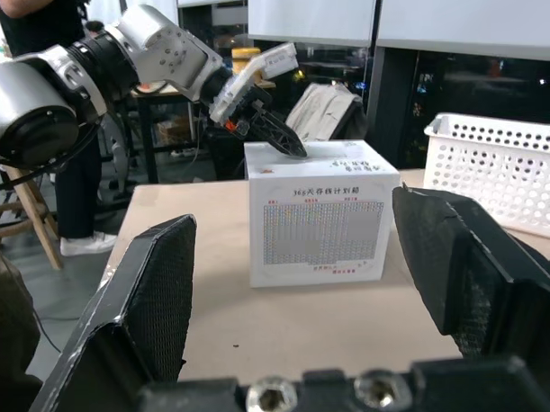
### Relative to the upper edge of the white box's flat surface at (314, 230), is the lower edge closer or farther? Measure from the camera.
Farther.

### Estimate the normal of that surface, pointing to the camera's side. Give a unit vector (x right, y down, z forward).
(0.03, 0.35, -0.94)

